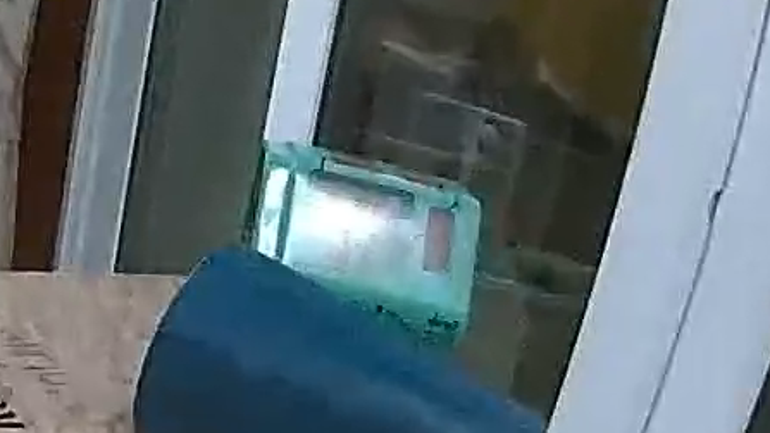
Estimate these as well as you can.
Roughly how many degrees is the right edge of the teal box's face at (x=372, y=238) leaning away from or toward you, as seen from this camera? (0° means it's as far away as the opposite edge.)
16 degrees away from me.
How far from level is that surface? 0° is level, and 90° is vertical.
58 degrees.
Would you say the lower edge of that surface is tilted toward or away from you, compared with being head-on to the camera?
Toward me.
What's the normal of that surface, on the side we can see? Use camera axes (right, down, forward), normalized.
[0.27, -0.33, -0.90]
